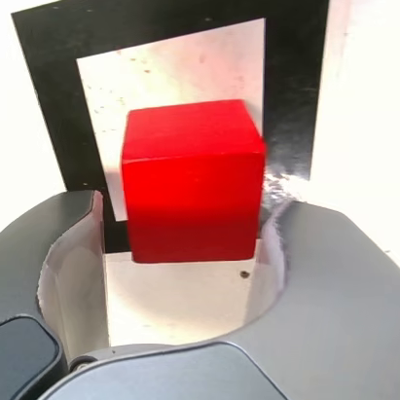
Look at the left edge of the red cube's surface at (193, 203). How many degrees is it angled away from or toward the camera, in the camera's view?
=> 5 degrees toward
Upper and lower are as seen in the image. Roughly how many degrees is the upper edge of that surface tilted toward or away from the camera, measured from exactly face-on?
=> 32 degrees toward
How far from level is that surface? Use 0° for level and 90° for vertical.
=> 2 degrees
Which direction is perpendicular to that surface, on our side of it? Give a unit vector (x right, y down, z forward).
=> [0.09, 0.51, -0.85]
